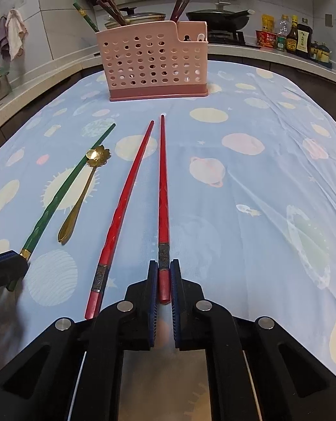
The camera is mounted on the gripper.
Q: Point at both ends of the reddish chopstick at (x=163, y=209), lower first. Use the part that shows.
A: (x=164, y=304) and (x=162, y=114)
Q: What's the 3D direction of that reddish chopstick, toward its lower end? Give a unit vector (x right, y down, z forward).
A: [0.02, 0.79, -0.62]
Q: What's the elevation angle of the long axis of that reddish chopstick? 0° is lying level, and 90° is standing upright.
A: 0°
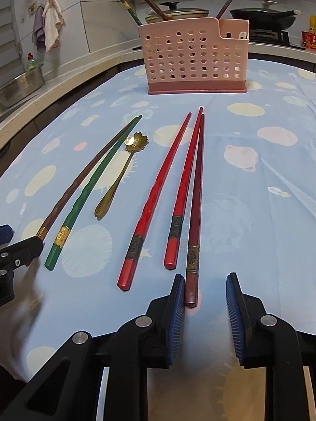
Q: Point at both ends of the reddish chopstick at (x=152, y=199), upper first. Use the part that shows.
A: (x=190, y=112) and (x=122, y=290)
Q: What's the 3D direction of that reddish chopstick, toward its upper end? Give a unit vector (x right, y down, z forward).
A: [0.26, -0.76, 0.60]
